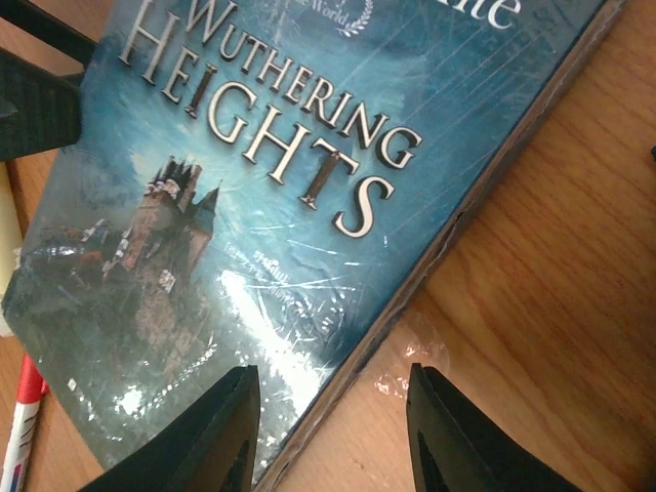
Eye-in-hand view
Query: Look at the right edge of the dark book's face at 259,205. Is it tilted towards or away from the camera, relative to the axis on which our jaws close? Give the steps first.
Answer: Normal (right, down, forward): x=-0.46, y=0.02, z=-0.89
Line between the fingertips: x=1.00, y=0.01, z=-0.02
Result: Towards the camera.
